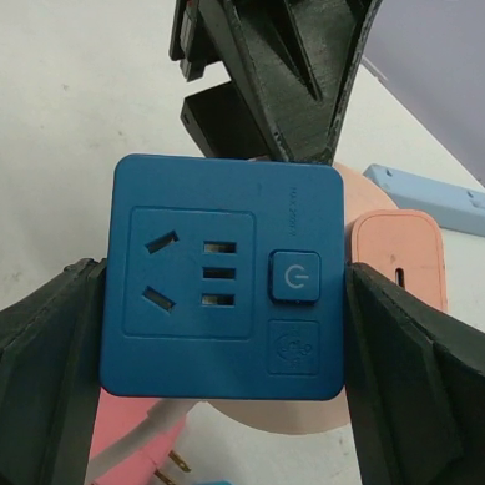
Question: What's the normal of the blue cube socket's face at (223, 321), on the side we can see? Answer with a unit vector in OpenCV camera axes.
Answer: (0.11, -0.05, -0.99)

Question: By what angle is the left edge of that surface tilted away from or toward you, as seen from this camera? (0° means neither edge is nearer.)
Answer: Toward by 4 degrees

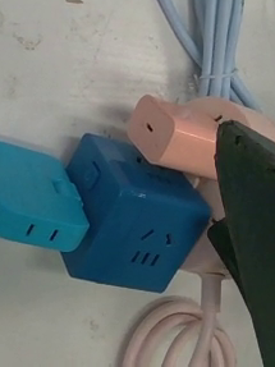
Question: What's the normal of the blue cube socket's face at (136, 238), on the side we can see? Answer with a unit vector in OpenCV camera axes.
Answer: (0.33, 0.53, -0.78)

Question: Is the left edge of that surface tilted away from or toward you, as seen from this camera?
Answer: Toward

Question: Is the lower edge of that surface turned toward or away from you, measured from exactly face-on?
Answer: Away

